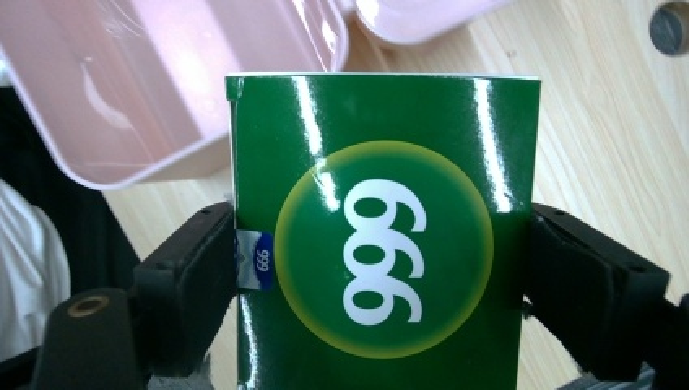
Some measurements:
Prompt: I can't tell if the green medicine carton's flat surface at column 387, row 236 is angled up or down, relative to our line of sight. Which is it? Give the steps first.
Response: Normal (right, down, forward): (-0.03, 0.12, -0.99)
Result: down

